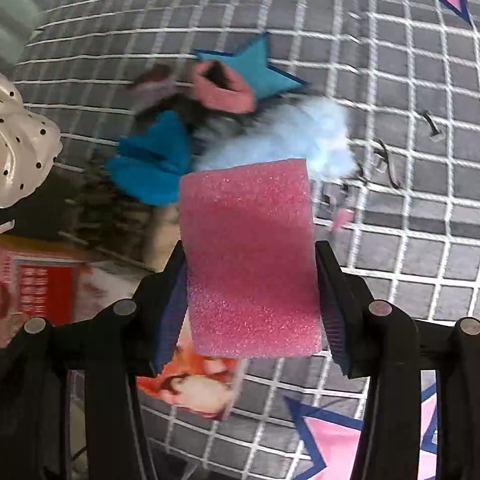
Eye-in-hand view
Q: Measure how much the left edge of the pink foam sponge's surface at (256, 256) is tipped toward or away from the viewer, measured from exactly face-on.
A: 13° away
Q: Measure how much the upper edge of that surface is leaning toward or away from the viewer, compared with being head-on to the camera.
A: 6° toward
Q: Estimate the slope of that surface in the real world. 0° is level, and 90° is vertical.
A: 5°
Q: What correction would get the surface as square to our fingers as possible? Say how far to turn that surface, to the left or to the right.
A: turn it 16° right
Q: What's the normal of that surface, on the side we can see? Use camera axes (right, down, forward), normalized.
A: (-0.28, 0.05, -0.96)
